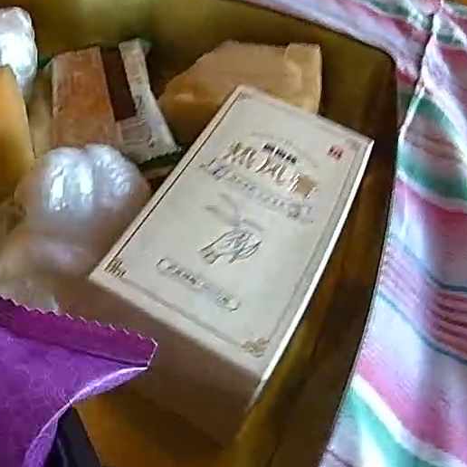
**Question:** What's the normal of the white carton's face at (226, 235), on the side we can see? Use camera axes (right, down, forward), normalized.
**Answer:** [0.16, -0.62, -0.77]

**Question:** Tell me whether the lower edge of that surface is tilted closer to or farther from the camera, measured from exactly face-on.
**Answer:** Closer to the camera.

